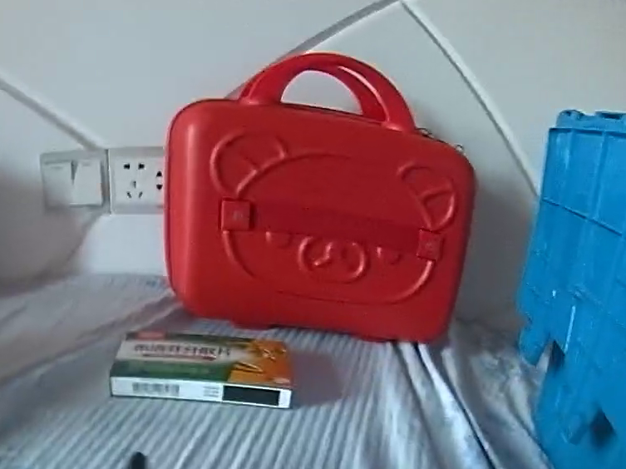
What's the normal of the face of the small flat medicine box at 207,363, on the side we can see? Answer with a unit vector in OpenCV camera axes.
x=0.14, y=-0.96, z=-0.23
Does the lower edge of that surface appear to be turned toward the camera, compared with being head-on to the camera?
yes
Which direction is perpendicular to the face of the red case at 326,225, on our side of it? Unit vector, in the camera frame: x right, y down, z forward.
x=0.19, y=0.19, z=-0.96
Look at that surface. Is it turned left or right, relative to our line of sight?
right
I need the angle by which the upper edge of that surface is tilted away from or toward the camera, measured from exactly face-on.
toward the camera by 10 degrees
